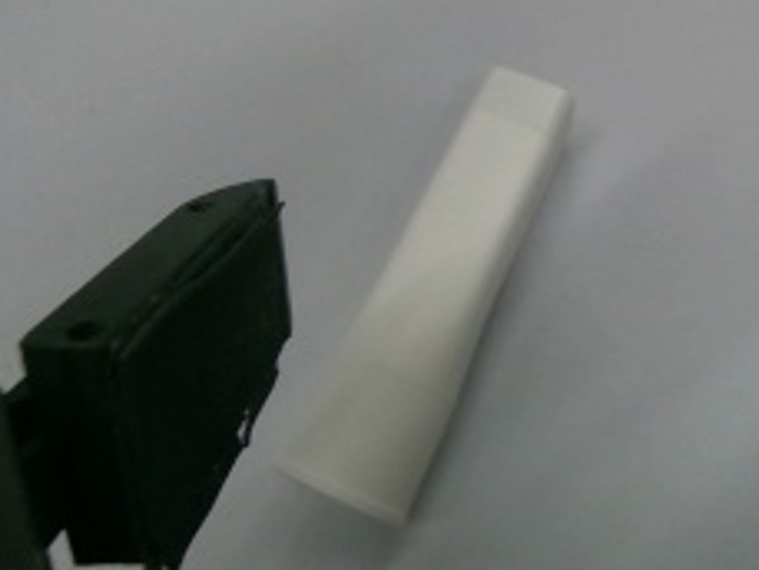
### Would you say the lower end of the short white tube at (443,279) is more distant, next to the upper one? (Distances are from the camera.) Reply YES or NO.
NO

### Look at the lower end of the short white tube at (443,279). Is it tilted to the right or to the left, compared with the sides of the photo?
left

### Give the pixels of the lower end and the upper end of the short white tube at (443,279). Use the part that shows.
(340,505) and (537,75)

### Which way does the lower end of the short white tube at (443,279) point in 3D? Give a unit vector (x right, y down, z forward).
(-0.43, 0.87, -0.24)

